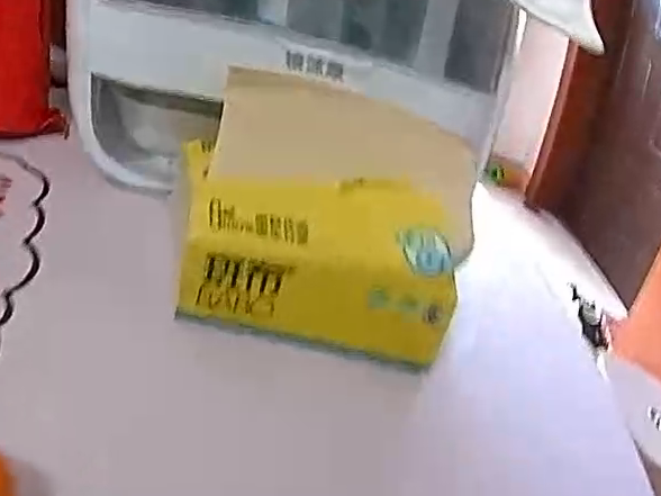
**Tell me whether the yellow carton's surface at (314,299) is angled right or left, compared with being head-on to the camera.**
right

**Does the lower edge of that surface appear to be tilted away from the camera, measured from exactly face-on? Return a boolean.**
true

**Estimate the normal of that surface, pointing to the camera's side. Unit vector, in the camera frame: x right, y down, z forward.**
x=0.18, y=0.51, z=-0.84

